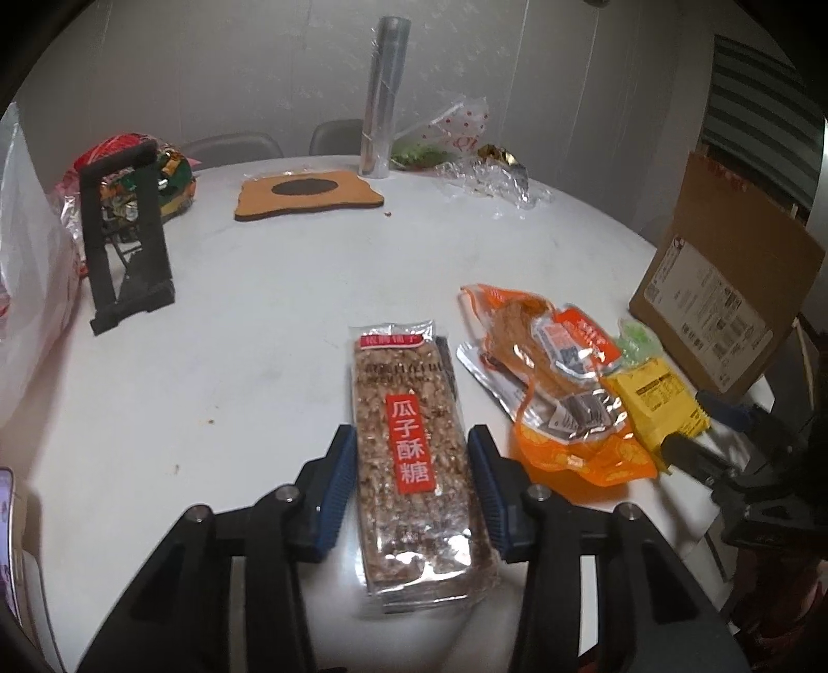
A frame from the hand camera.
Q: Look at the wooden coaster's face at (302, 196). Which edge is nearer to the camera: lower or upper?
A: The lower edge.
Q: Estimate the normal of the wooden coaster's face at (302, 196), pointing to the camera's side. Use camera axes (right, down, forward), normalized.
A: [0.15, -0.73, -0.66]
